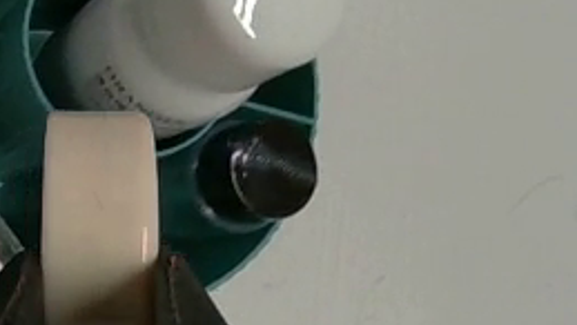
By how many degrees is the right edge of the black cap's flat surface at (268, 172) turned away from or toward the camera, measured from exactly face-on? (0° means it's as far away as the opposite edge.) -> 27° away
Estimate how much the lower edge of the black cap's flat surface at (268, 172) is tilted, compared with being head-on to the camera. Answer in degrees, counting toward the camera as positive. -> 6
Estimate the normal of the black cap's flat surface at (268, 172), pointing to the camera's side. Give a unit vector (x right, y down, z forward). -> (0.48, -0.10, -0.87)
